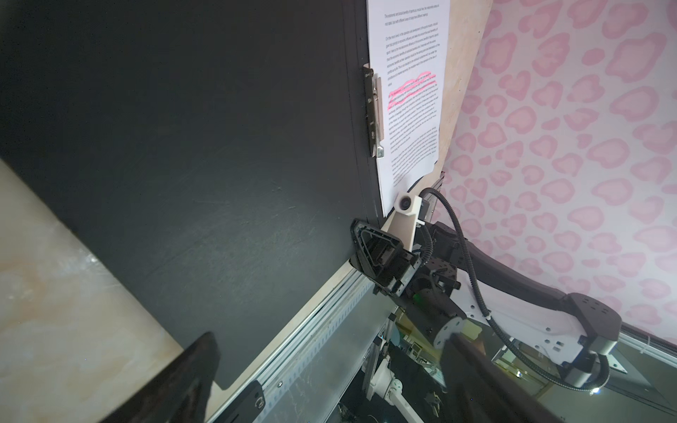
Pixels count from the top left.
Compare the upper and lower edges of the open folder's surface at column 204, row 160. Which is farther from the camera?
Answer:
the lower edge
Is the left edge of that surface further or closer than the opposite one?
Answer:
closer
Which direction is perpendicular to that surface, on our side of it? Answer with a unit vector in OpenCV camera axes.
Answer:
(0.78, 0.37, -0.51)
